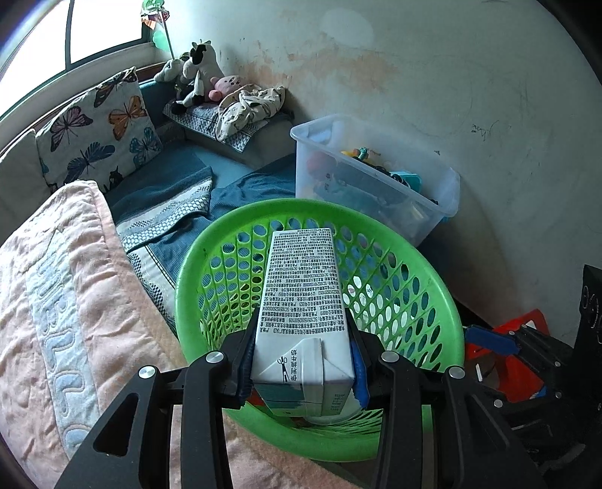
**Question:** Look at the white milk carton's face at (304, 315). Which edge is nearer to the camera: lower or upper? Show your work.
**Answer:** Normal (right, down, forward): x=-0.09, y=-0.80, z=-0.59
Result: lower

